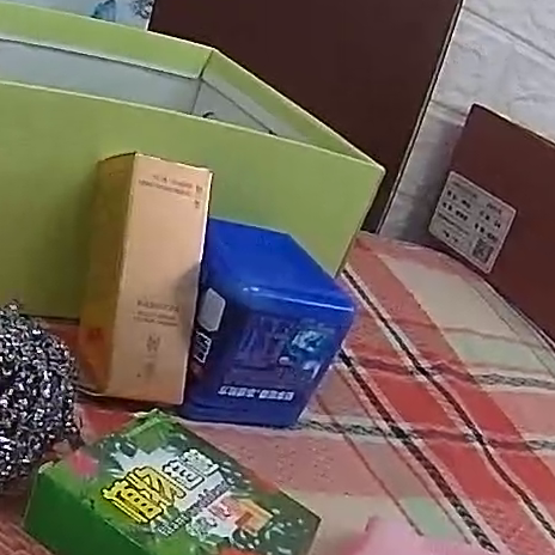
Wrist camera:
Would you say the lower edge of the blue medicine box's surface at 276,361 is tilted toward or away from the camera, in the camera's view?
Away

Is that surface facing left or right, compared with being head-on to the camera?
Right

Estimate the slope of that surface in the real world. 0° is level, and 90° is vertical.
90 deg

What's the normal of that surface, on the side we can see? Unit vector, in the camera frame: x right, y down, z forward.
(0.50, 0.50, -0.71)

